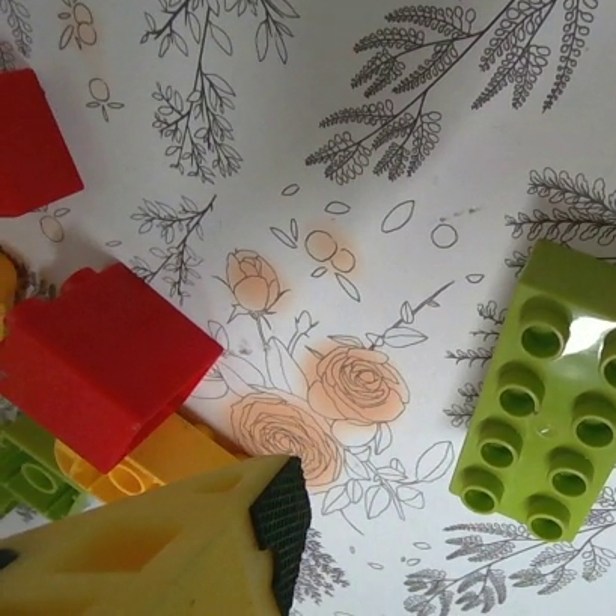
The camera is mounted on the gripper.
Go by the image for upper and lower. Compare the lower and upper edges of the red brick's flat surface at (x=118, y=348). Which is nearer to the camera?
Lower

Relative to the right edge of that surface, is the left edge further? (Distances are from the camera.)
Nope

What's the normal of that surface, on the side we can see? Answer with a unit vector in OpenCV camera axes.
[0.43, -0.51, -0.74]

